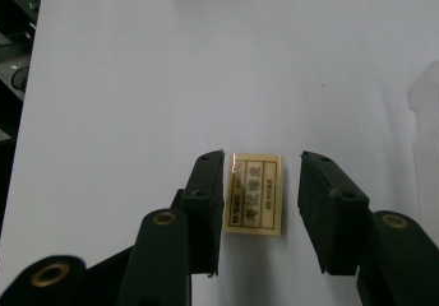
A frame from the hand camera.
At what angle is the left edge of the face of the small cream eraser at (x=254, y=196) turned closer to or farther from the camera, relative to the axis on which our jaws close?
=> farther by 6°
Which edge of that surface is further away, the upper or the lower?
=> upper
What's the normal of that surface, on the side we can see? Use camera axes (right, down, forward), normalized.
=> (-0.14, -0.32, -0.94)
